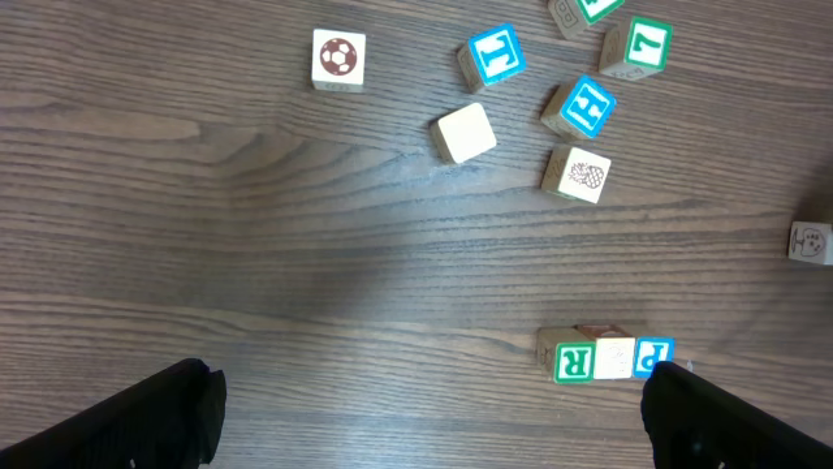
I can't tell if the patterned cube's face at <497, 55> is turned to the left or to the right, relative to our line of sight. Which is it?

Right

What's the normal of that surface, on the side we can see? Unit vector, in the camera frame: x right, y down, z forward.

(0.13, 0.14, -0.98)

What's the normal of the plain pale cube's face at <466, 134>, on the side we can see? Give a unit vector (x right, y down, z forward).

(0.13, 0.14, -0.98)

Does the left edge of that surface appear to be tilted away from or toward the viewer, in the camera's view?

Toward

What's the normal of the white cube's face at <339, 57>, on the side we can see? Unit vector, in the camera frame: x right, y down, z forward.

(0.13, 0.13, -0.98)

